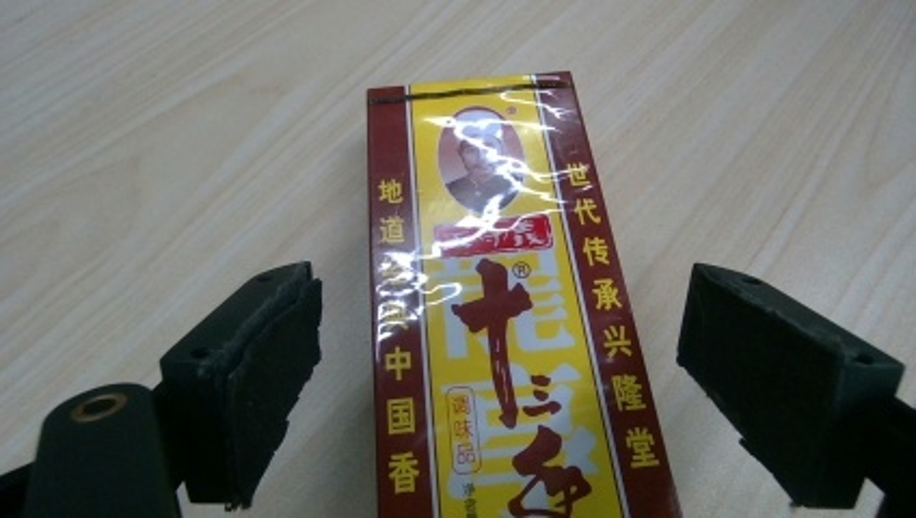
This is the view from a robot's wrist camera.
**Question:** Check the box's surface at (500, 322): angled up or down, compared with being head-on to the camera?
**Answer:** up

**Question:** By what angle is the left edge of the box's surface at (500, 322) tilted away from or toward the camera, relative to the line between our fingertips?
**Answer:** away by 1 deg

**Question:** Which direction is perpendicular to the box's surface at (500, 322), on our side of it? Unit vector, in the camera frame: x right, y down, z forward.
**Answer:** (-0.01, -0.39, -0.92)

